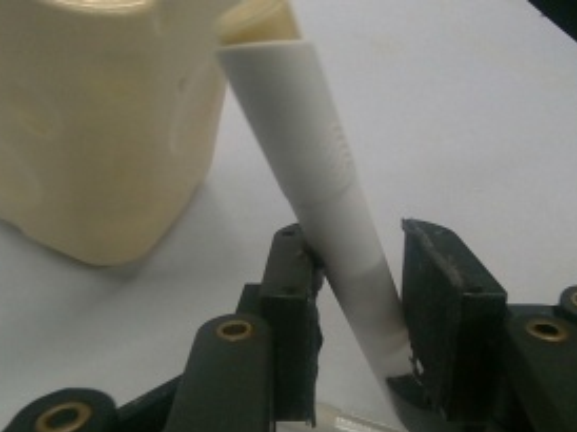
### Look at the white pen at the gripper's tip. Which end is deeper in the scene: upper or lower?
lower

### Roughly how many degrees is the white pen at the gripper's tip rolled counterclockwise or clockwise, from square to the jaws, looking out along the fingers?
22° counterclockwise

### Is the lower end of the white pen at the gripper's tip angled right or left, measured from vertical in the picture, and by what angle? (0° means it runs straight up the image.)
22° right

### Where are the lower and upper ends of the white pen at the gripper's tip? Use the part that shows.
(399, 375) and (260, 30)

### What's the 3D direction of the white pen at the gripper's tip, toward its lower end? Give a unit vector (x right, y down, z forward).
[0.38, 0.83, 0.40]

